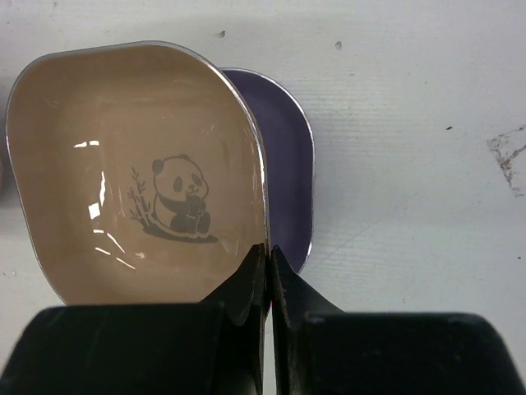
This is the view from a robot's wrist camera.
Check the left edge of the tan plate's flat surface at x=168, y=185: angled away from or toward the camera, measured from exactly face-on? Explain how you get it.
Normal (right, down, forward): x=-0.20, y=0.22, z=-0.95
Result: Away from the camera
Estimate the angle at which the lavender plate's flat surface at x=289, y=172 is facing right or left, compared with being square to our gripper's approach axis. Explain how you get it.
Normal (right, down, forward): x=-0.04, y=0.33, z=-0.94
Fingers: x=0.01, y=-0.76, z=0.65
Result: Left by 1 deg
